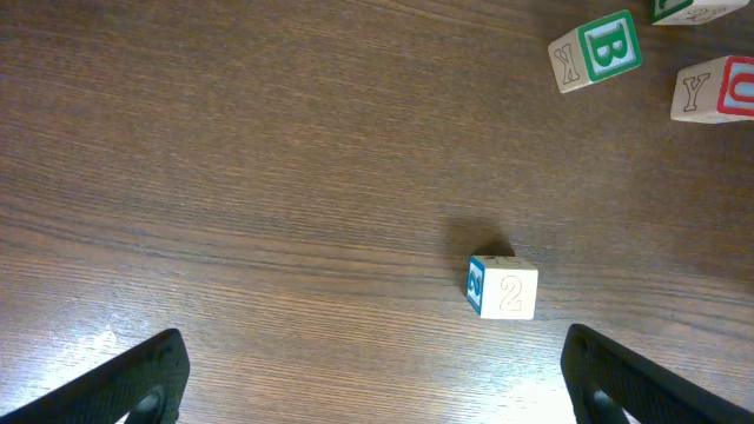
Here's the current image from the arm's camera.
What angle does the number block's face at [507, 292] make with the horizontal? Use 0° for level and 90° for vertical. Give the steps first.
Normal (right, down, forward): [0.04, 0.14, -0.99]
Up: [0.05, 0.12, -0.99]
Result: 1 degree
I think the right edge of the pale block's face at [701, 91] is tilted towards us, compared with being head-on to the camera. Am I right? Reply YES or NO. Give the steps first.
Normal (right, down, forward): [-1.00, -0.03, -0.07]
Result: YES
